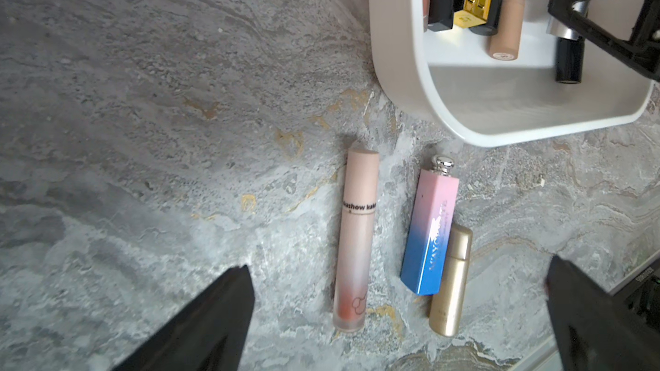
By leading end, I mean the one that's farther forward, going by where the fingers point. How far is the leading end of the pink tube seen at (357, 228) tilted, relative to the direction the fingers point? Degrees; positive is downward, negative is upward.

-62

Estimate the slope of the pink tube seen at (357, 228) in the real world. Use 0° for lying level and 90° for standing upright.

1°.

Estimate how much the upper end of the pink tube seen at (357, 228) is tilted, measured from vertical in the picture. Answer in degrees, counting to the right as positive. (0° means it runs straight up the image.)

5

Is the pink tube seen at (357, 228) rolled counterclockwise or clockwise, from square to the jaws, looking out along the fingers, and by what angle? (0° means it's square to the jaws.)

CW by 7°.

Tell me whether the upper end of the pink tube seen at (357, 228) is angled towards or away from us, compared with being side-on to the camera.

Towards.

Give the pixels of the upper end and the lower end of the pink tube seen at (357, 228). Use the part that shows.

(365, 142) and (347, 332)

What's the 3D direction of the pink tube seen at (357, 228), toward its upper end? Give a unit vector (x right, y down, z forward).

x=0.07, y=-0.97, z=-0.25

